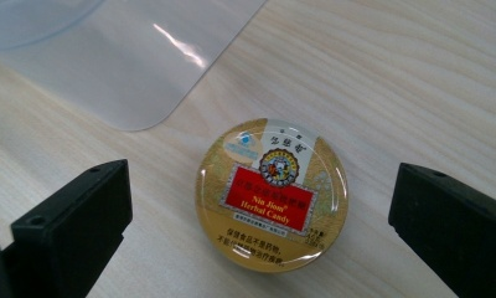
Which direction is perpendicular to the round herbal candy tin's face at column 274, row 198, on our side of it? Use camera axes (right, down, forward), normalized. [0.03, -0.21, -0.98]
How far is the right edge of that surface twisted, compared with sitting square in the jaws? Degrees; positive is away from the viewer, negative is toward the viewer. -2
